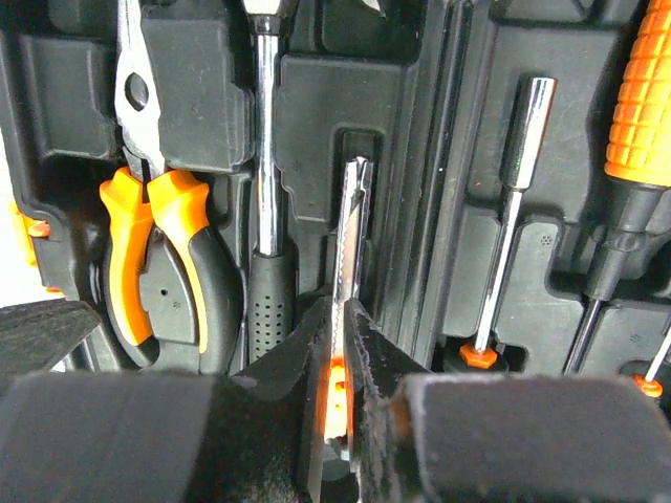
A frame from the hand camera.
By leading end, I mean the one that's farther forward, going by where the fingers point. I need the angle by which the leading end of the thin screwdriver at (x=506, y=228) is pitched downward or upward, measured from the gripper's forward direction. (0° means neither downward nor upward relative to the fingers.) 63° up
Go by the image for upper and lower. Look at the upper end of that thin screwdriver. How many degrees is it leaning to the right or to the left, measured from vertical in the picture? 12° right
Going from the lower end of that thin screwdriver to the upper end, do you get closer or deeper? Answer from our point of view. Closer
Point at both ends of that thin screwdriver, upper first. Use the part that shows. (x=538, y=77) and (x=476, y=367)
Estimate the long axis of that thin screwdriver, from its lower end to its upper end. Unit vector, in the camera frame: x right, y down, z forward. x=0.04, y=-0.92, z=-0.38
